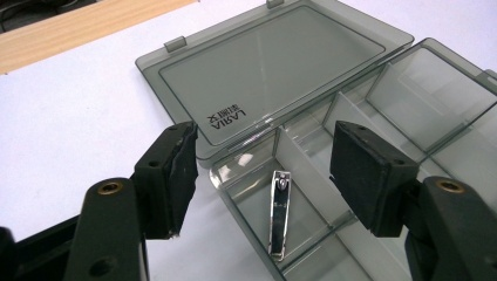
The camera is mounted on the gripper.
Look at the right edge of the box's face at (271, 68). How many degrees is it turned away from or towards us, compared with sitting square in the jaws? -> away by 3°
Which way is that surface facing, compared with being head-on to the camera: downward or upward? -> up
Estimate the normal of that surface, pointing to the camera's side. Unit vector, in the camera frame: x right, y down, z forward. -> (0.05, -0.46, -0.89)
